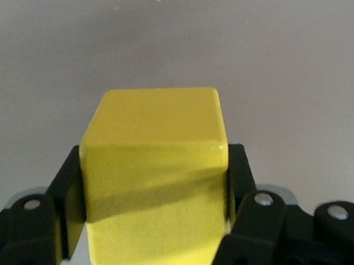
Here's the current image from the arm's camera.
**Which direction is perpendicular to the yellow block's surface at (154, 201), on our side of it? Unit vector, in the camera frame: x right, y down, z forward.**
[-0.05, 0.43, -0.90]

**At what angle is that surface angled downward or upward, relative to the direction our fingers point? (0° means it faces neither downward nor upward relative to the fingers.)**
3° down

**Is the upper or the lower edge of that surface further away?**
Lower

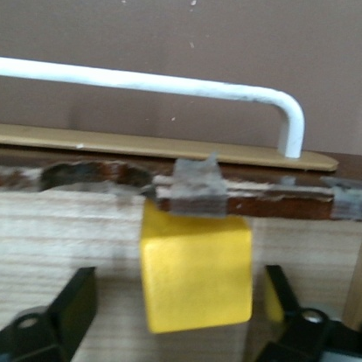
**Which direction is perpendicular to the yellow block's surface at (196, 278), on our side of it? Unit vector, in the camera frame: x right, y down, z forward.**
[0.04, 0.34, -0.94]

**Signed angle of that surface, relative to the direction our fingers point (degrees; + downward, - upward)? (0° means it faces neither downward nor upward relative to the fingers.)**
9

